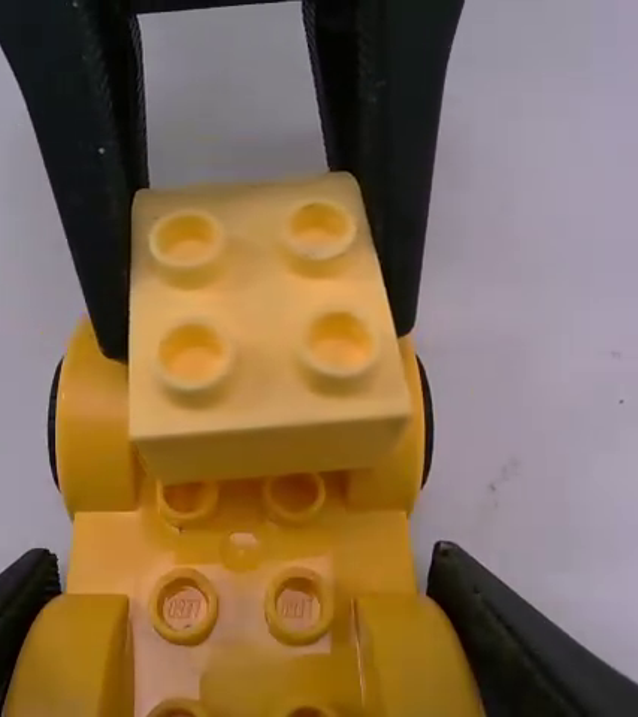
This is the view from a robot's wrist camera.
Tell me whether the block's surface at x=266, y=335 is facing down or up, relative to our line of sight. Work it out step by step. Normal (right, down, forward): (0.08, -0.43, -0.90)
Result: up
